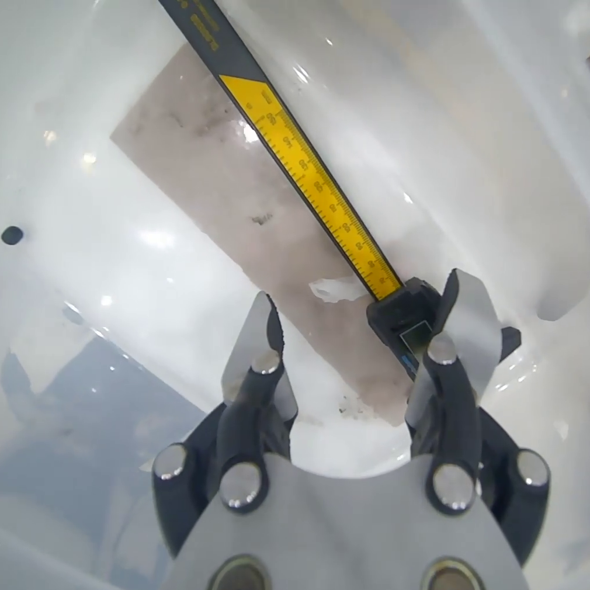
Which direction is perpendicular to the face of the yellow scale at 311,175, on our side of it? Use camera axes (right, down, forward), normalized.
(-0.04, 0.27, -0.96)
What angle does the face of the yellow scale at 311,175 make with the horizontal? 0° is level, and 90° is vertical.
11 degrees
